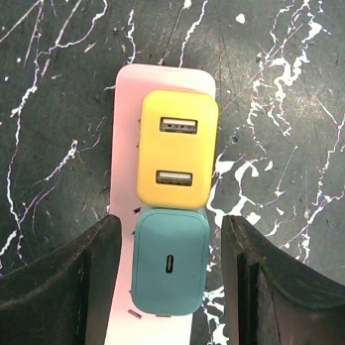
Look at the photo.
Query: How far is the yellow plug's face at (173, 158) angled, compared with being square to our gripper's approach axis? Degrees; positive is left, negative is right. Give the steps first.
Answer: Normal (right, down, forward): [-0.05, 0.24, -0.97]
Fingers: [0.02, -0.76, 0.65]
Result: 2
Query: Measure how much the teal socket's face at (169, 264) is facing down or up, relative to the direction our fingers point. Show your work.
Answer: Normal (right, down, forward): [-0.02, 0.22, -0.98]
Fingers: [0.02, -0.76, 0.65]
Result: up by 37°
